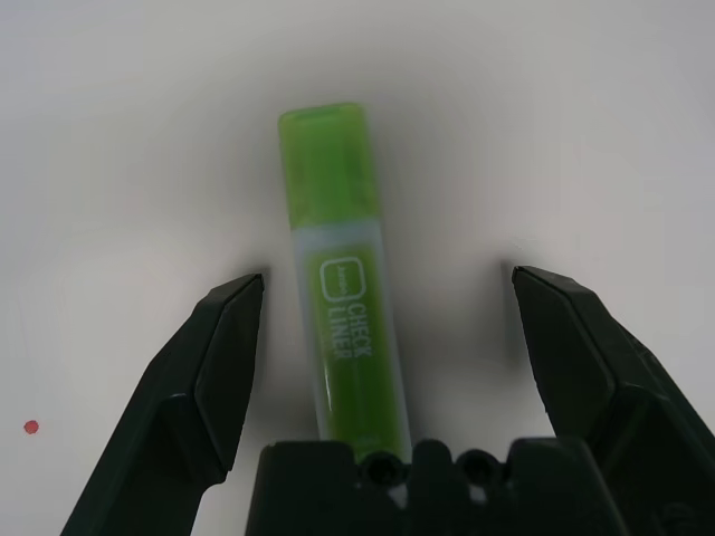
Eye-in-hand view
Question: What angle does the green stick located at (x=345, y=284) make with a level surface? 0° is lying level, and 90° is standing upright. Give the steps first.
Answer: Ends: lower (x=369, y=466); upper (x=321, y=106)
Axis, upper to lower (right, down, forward): (0.13, 0.99, -0.07)
Up: (-0.02, -0.04, -1.00)
Result: 2 degrees

